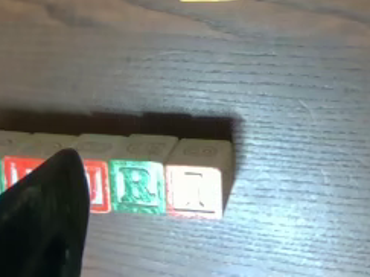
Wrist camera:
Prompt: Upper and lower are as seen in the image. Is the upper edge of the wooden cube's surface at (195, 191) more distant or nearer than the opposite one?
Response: nearer

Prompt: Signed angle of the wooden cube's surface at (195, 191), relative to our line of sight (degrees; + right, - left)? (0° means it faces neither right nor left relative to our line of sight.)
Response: -16

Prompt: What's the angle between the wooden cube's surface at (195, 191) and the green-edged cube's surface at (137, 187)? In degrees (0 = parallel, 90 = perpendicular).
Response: 1 degree

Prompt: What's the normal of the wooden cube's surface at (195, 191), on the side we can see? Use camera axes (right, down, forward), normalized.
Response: (-0.26, 0.43, -0.86)

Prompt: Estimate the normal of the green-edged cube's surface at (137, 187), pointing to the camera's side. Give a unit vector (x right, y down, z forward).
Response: (-0.27, 0.41, -0.87)

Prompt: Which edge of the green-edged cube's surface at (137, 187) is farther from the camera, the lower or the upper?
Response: the lower edge

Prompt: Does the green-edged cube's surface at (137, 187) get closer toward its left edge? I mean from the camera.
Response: no

